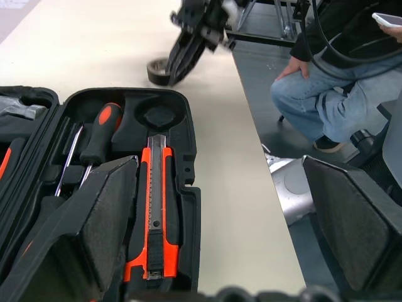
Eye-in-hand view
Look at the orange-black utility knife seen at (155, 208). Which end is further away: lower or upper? Upper
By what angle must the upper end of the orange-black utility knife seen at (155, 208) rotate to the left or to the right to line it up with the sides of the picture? Turn it left by 3°
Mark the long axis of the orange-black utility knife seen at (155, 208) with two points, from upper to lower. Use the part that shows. (159, 134) and (151, 291)
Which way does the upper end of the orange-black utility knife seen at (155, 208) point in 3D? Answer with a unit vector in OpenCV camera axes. [-0.06, -0.78, 0.62]
